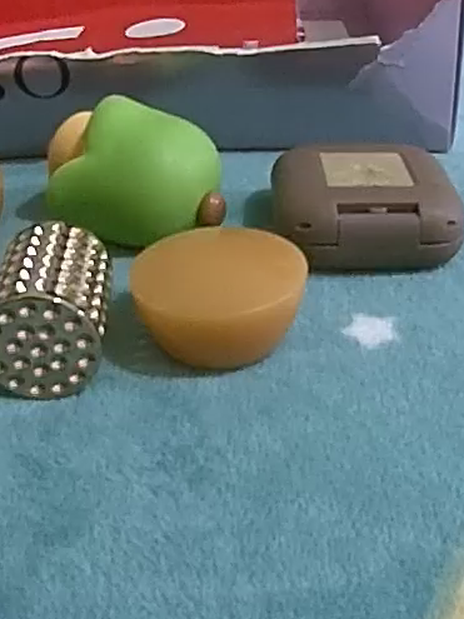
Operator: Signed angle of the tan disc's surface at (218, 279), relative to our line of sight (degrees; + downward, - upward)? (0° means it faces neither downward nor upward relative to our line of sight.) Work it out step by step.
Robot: Normal (right, down, forward): [-0.03, -0.80, -0.60]
Result: -55
